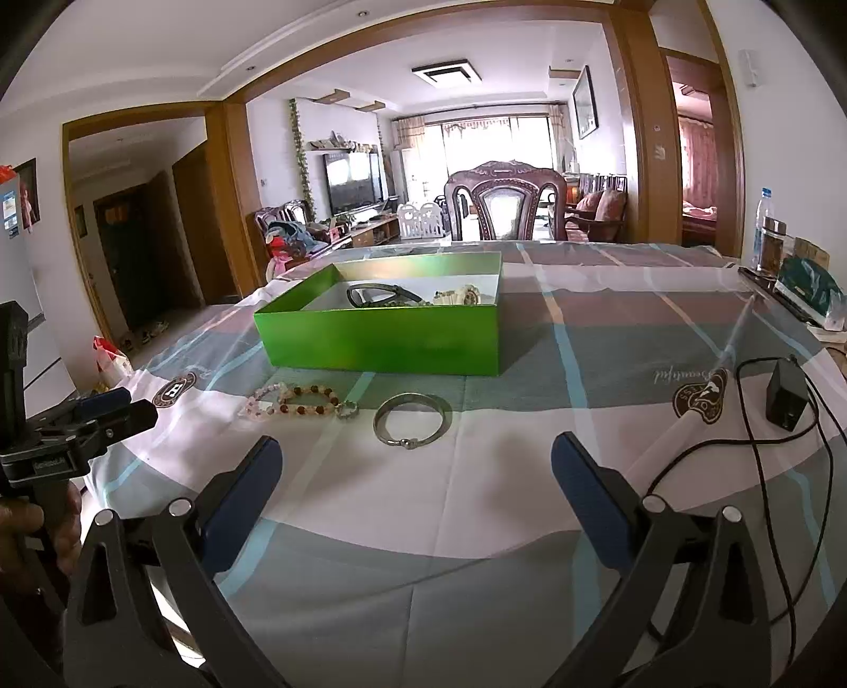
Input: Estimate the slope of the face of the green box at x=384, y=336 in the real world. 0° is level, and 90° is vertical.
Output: 89 degrees
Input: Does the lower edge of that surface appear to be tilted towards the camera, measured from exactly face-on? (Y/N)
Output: N
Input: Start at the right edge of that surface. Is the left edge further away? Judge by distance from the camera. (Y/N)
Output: Y
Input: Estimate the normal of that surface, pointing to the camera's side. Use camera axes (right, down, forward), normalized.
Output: [-0.23, 0.52, -0.82]
